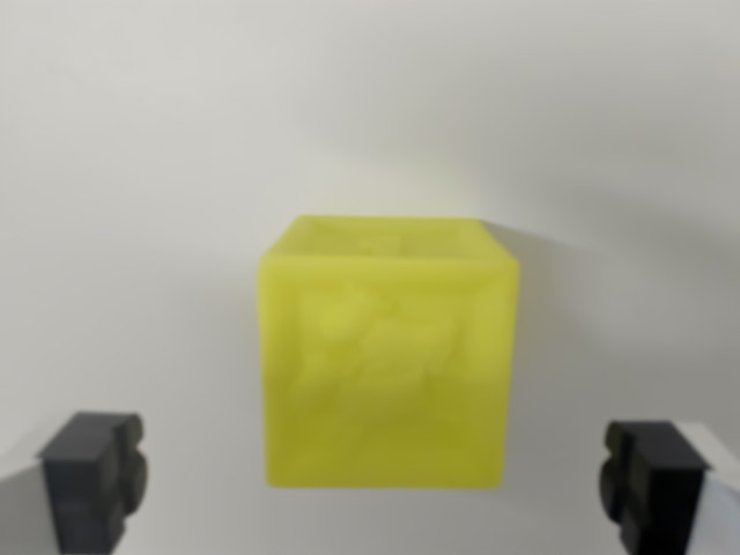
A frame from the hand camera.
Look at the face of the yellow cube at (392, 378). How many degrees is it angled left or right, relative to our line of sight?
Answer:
4 degrees right.
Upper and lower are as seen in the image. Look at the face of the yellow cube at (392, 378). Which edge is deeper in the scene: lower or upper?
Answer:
Lower.
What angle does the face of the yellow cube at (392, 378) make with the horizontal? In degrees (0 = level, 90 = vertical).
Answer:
2 degrees.
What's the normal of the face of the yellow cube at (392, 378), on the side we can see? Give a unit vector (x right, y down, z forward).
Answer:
(0.02, 0.27, -0.96)
